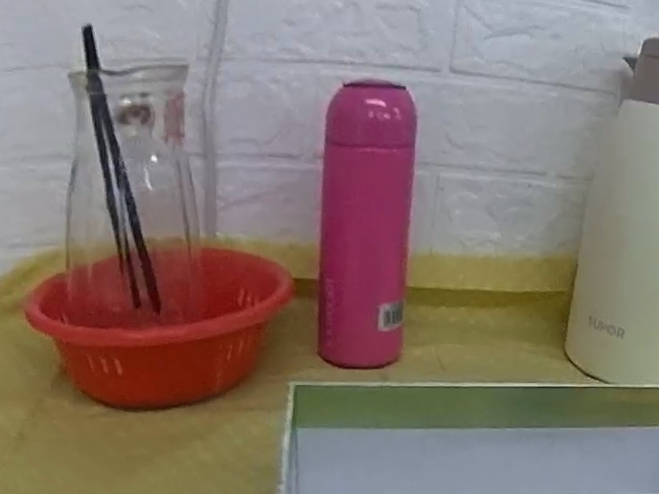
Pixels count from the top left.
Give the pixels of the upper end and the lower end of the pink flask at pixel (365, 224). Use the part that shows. (374, 79) and (360, 369)
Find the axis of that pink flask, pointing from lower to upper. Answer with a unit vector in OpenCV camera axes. [0.02, -0.98, -0.20]
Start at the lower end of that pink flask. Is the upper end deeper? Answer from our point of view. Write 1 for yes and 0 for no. 0
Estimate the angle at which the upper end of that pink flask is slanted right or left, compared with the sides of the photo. Right by 3 deg.
